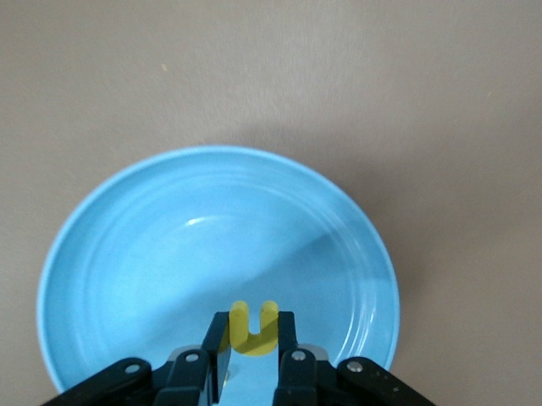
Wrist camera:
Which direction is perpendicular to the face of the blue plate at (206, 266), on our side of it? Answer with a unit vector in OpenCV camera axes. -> [0.03, 0.14, -0.99]
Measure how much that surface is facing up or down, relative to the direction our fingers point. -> down by 4°
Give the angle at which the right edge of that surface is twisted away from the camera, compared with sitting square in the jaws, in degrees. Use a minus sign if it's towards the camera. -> 2
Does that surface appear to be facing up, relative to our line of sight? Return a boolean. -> false
